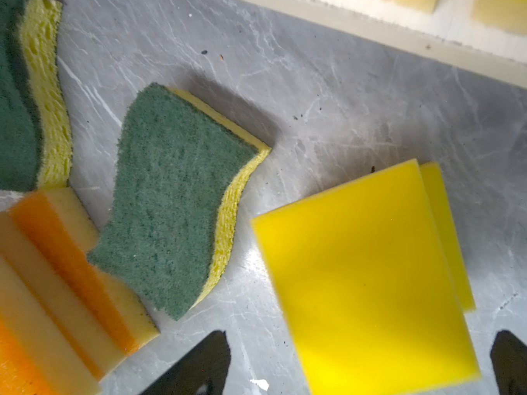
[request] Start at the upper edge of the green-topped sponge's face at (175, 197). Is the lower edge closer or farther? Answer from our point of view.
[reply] farther
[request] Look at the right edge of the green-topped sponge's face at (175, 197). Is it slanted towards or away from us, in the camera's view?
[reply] towards us
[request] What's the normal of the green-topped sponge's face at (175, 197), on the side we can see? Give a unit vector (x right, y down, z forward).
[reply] x=-0.49, y=0.14, z=-0.86
